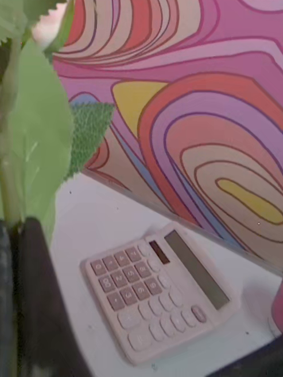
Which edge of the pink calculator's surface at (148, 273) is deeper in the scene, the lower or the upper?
The upper edge
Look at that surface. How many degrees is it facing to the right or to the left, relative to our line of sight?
To the right by 8 degrees
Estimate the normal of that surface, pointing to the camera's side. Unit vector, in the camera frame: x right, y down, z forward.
(0.09, -0.71, -0.70)
